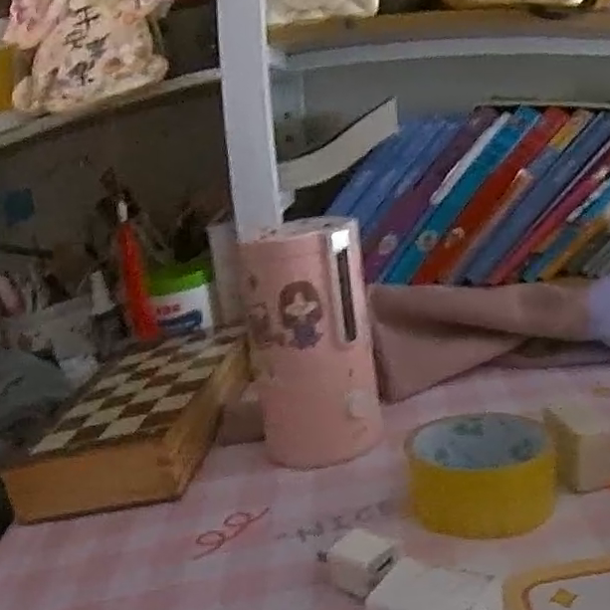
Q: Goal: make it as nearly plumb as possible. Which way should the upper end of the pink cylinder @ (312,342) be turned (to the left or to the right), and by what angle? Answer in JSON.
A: {"turn": "none", "degrees": 0}
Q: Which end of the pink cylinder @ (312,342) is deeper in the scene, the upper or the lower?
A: lower
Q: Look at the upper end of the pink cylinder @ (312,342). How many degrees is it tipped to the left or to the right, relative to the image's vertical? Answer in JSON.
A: {"direction": "left", "degrees": 8}
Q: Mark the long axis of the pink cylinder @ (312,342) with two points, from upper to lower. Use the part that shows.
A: (298,221) and (331,464)
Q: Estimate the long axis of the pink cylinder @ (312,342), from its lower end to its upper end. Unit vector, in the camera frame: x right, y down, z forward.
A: x=-0.15, y=-0.96, z=-0.24
